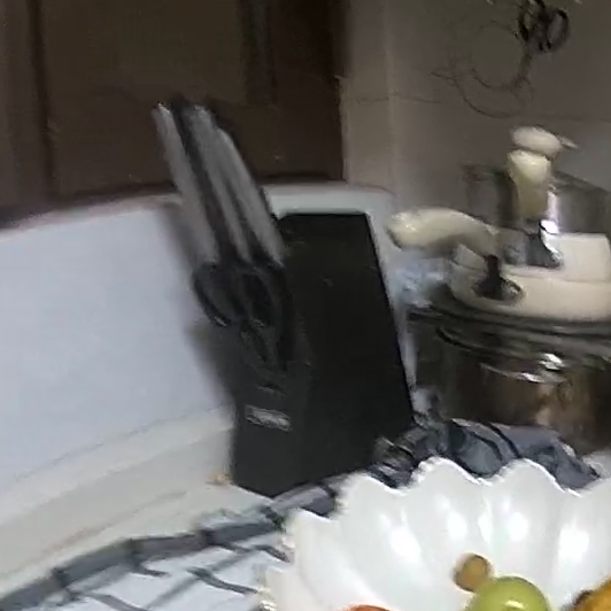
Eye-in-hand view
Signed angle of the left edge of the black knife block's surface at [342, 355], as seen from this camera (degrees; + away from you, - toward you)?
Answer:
-49
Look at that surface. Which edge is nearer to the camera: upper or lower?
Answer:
upper
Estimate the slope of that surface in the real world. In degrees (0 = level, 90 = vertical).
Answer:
90 deg
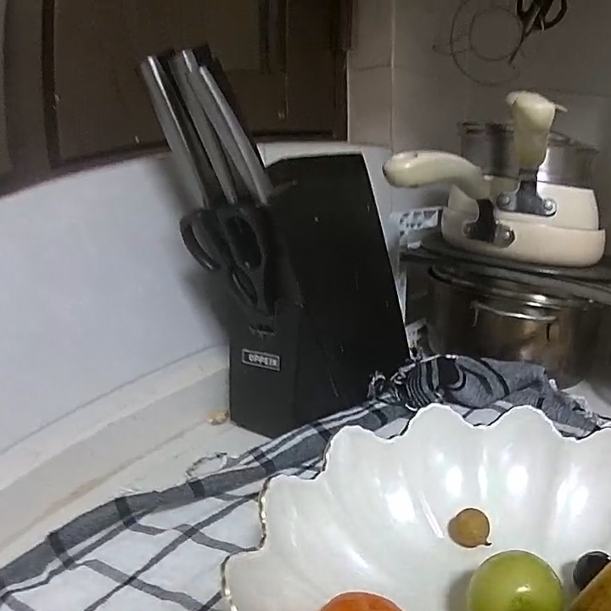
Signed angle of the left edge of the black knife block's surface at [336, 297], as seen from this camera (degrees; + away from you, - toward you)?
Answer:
-48
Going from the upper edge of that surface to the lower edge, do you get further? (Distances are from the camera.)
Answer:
yep
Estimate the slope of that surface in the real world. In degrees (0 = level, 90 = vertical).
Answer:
89 deg
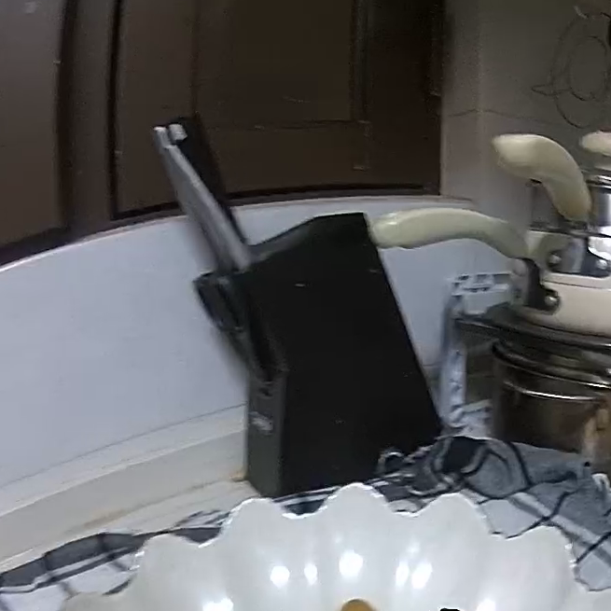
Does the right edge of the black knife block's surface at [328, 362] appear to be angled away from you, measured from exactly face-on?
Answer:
yep
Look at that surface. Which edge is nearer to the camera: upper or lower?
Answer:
upper
